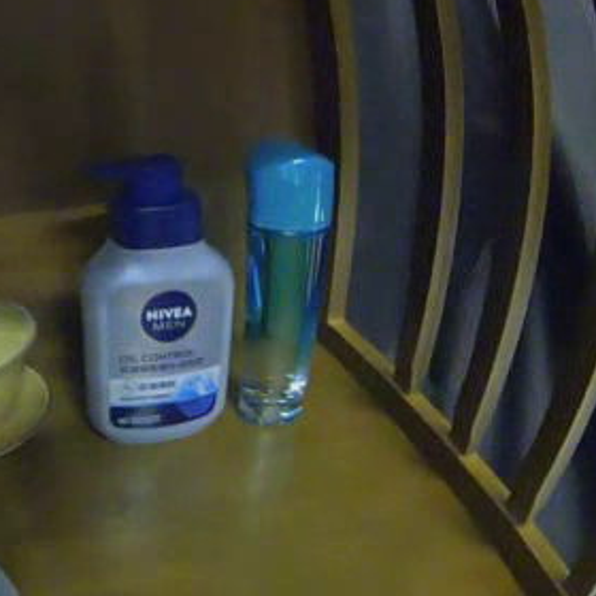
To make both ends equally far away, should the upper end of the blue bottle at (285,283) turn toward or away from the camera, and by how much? turn it 29 degrees away from the camera
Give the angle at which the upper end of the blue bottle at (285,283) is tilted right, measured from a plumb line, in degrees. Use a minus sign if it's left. 0
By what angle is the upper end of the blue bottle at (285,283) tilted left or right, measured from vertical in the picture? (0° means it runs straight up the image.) 6 degrees right
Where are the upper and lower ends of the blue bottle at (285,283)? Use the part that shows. (292,141) and (262,425)
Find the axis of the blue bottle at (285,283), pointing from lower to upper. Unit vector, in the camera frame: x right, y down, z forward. (0.13, -0.87, -0.48)
